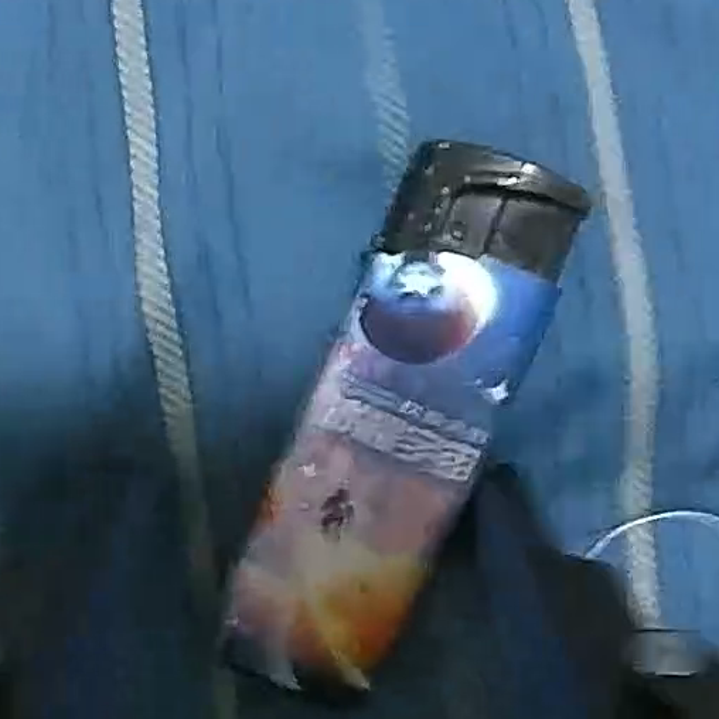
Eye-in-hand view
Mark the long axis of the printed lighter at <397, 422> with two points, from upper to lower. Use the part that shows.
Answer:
<500, 149> and <285, 689>
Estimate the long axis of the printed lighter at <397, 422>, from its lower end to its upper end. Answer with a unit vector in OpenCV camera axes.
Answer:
(0.35, -0.93, -0.13)
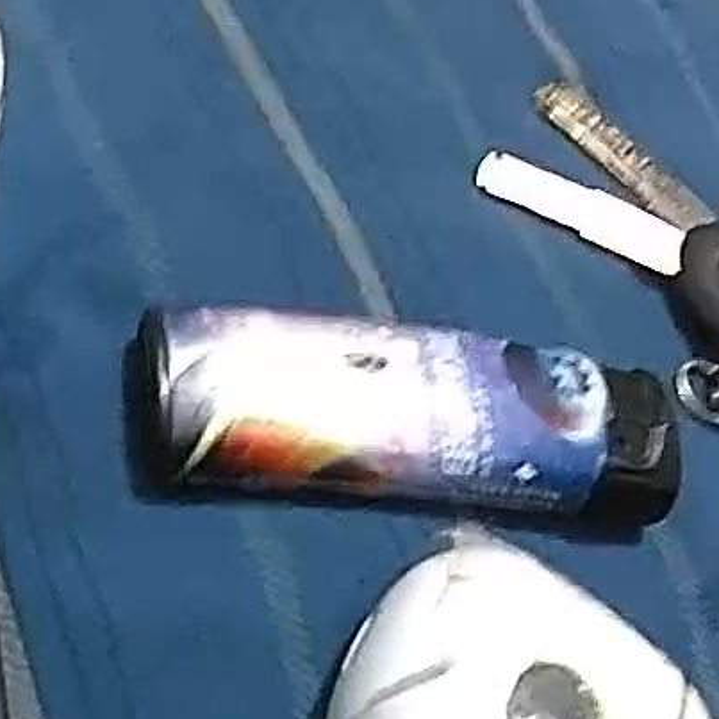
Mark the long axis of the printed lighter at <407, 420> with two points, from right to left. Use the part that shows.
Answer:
<681, 456> and <129, 405>
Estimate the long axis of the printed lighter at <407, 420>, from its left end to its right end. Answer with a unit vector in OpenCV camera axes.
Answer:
(0.93, 0.06, 0.36)
